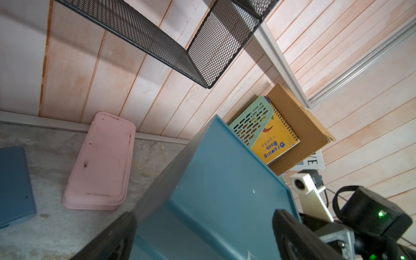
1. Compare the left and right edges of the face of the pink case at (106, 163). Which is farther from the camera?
the right edge
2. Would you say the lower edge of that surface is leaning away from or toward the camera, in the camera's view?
toward the camera
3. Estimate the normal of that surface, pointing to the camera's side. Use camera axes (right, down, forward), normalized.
(0.63, -0.61, -0.47)
